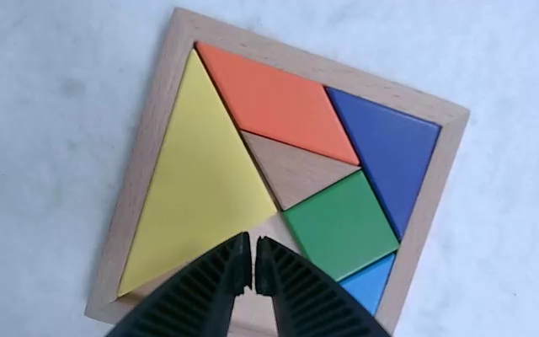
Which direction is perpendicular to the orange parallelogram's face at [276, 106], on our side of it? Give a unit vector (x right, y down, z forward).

x=0.04, y=-0.06, z=-1.00

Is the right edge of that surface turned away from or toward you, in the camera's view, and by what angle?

away by 4 degrees

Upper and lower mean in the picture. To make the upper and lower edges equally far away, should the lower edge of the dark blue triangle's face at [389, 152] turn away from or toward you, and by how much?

turn it away from me by 6 degrees

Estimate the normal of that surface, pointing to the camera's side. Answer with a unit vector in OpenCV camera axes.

x=0.07, y=-0.07, z=-1.00

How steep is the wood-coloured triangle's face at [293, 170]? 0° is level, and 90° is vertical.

2 degrees

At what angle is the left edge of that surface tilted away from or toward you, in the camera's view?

toward by 6 degrees

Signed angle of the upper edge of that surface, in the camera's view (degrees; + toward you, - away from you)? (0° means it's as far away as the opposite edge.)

-4

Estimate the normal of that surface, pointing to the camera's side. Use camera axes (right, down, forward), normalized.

x=0.04, y=-0.07, z=-1.00

